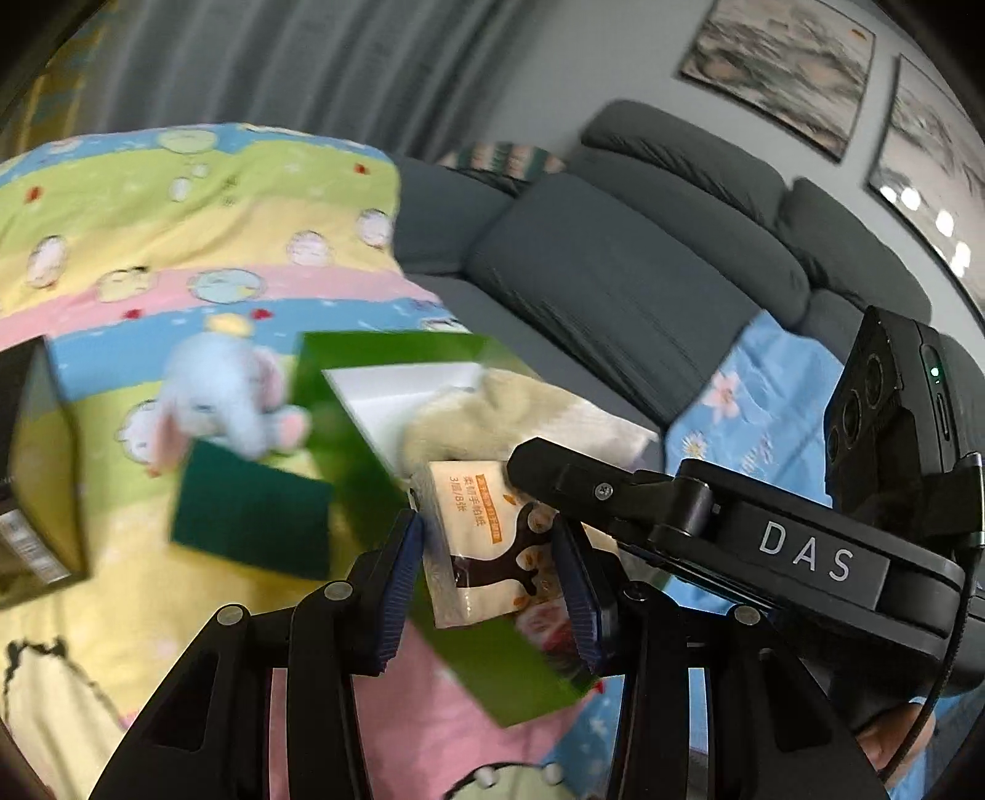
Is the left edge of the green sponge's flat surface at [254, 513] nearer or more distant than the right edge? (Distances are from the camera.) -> nearer
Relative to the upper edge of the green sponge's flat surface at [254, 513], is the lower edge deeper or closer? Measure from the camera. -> closer
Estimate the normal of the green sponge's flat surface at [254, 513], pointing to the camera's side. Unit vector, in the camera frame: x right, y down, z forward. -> [0.68, -0.61, -0.40]
